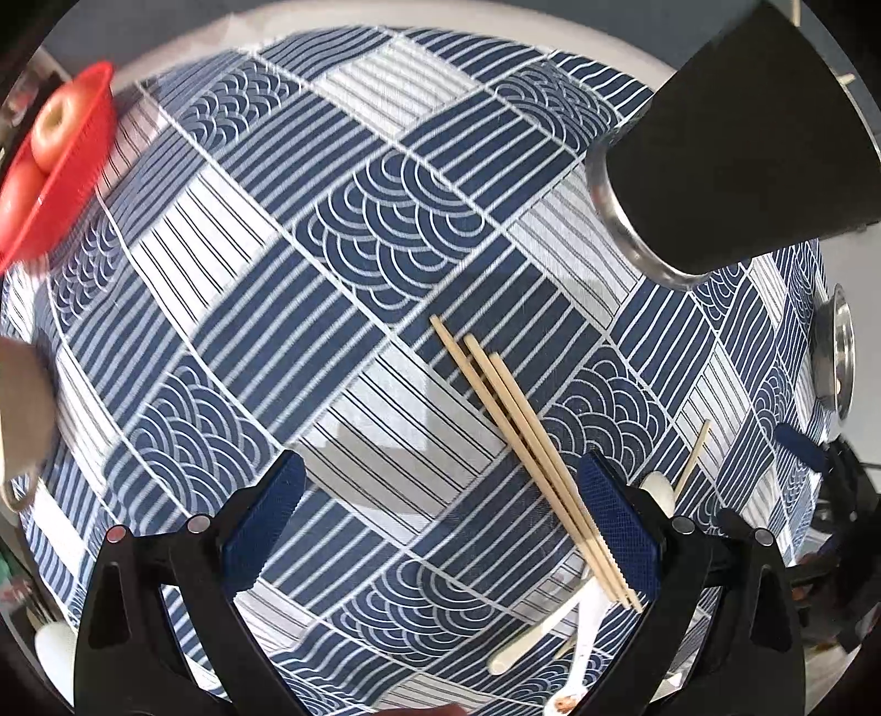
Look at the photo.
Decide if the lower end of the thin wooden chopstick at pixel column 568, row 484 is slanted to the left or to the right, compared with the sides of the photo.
right
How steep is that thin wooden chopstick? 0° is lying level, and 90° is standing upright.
5 degrees
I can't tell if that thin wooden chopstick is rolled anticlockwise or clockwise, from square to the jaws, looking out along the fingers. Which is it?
anticlockwise
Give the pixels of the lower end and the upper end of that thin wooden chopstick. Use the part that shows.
column 633, row 616 and column 494, row 353
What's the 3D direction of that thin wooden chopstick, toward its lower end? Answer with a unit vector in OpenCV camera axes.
[0.51, 0.86, -0.05]
